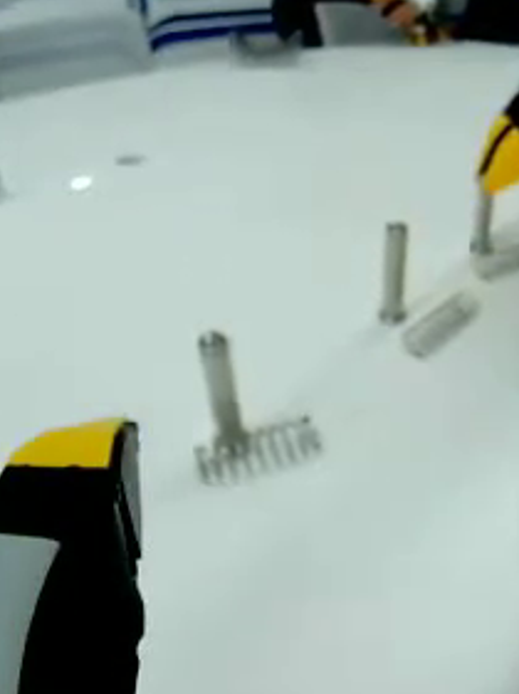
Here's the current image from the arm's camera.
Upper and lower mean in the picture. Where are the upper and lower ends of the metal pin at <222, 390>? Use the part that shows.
<212, 331> and <233, 449>
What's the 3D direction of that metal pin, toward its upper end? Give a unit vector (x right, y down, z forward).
(-0.06, -0.77, -0.64)
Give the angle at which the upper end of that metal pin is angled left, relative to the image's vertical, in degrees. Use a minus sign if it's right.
10
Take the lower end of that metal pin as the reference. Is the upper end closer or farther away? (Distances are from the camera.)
Closer.
